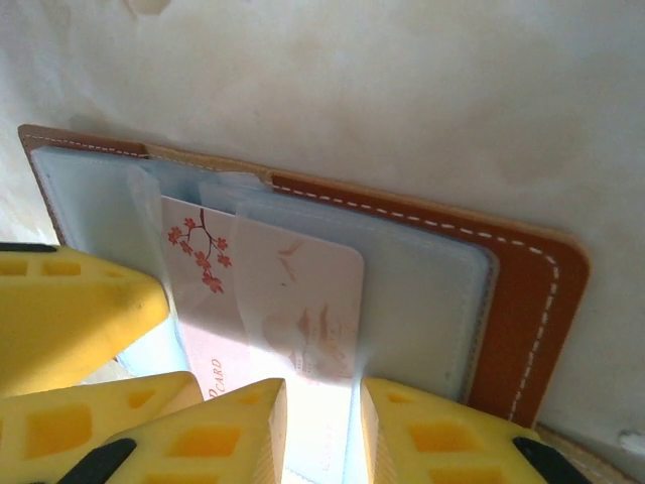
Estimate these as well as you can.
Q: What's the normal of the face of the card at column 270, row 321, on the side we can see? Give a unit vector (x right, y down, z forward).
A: [-0.50, 0.42, -0.76]
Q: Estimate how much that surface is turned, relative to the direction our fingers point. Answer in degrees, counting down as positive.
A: 4
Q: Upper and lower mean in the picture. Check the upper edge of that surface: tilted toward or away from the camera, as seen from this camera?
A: toward
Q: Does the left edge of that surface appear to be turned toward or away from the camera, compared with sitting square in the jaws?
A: away
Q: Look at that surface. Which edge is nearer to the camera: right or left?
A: right
